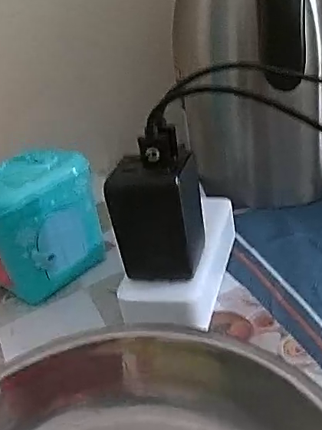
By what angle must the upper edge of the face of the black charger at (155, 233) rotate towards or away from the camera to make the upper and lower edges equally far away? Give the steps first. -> Normal (right, down, forward): [-0.20, 0.52, -0.83]
Result: turn it away from the camera by 34°
